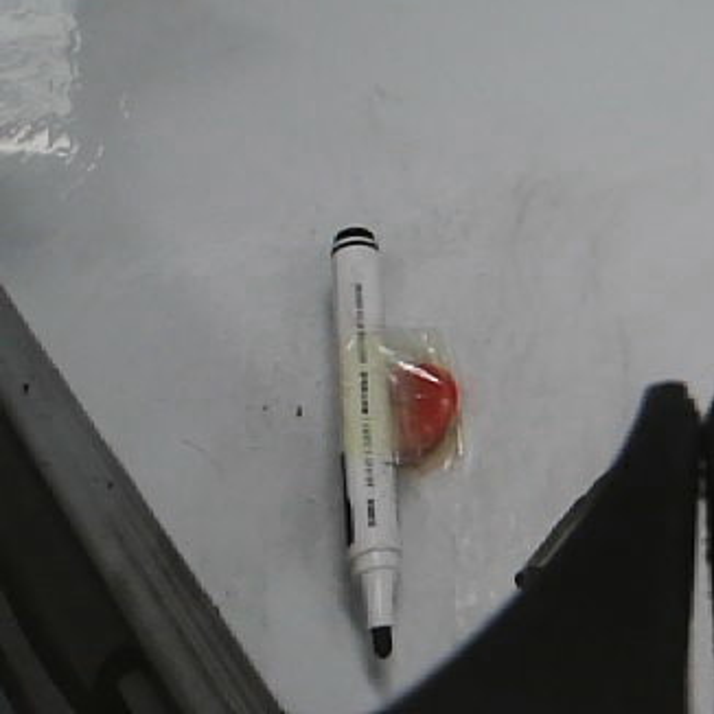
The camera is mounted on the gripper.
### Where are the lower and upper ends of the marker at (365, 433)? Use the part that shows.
(384, 656) and (347, 228)

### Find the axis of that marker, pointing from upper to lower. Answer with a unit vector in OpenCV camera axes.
[0.09, 0.83, -0.56]

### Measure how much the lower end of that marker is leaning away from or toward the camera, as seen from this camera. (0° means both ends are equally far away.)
31° toward.

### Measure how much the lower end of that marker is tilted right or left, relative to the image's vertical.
5° right.

